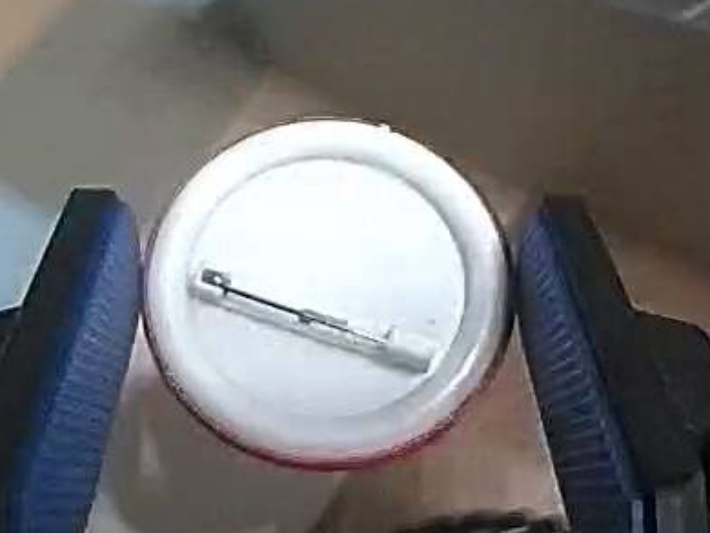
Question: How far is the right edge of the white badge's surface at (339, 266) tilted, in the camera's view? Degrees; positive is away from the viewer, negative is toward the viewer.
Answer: 0

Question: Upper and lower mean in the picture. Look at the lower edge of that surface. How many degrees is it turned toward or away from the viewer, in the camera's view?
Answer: toward by 17°

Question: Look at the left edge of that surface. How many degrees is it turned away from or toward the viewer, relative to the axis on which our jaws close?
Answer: away by 1°

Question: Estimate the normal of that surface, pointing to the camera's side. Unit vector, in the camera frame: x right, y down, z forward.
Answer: (0.01, -0.30, -0.95)

